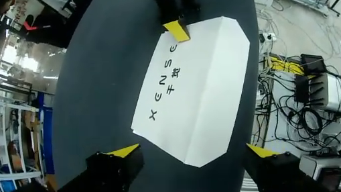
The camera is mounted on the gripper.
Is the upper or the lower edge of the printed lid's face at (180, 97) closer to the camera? Lower.
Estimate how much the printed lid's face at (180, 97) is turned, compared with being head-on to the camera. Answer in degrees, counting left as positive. 42
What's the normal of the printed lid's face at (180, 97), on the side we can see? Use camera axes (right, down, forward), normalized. x=-0.69, y=-0.25, z=-0.67
